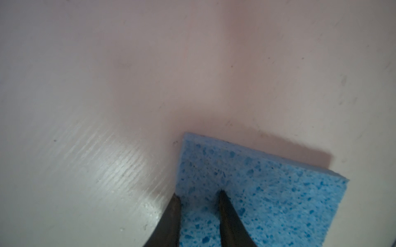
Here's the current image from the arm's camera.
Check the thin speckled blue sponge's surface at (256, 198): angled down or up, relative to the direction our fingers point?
Up

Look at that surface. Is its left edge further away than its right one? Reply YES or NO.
NO

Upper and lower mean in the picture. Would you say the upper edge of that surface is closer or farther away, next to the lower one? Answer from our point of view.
Closer

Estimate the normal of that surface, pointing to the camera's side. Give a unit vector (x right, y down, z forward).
[0.12, 0.18, -0.98]

